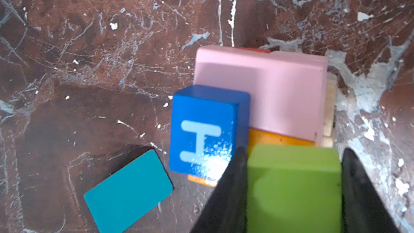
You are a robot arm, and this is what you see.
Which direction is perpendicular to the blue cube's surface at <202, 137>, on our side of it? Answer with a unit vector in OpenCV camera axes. (-0.50, 0.30, -0.81)
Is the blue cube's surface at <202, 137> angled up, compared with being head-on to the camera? no
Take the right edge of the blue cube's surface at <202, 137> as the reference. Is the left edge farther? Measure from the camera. yes
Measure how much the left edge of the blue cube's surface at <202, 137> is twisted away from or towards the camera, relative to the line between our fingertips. 15 degrees away from the camera
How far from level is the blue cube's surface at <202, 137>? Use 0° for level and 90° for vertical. 1 degree
